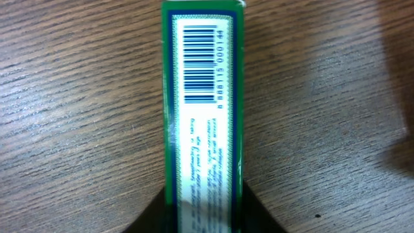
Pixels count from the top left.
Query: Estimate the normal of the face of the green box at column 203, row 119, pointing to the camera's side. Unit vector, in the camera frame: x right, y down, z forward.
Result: (0.01, 0.11, -0.99)
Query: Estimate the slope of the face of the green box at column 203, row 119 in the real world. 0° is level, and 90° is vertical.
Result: 7 degrees.
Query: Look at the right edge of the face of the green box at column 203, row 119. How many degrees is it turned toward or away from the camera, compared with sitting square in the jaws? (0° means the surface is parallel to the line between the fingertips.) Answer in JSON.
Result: {"direction": "none", "degrees": 0}
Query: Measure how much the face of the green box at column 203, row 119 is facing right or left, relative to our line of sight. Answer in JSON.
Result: {"direction": "left", "degrees": 1}
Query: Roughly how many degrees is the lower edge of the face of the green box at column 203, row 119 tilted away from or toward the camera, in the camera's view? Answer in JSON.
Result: {"direction": "away", "degrees": 7}
